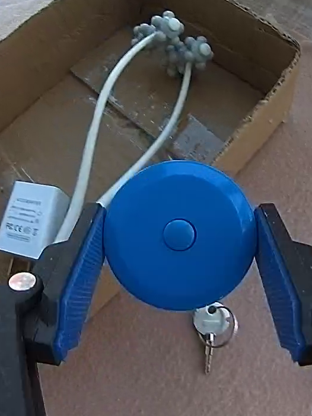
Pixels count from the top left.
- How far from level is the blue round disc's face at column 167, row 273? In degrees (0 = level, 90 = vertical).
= 20°
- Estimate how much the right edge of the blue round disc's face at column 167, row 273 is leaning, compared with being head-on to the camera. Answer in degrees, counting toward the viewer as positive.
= 4
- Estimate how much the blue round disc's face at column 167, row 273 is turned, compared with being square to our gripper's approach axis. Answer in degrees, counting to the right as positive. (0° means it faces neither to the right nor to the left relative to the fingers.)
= -3
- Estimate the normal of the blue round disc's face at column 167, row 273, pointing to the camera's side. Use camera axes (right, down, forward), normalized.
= (-0.10, 0.02, -1.00)
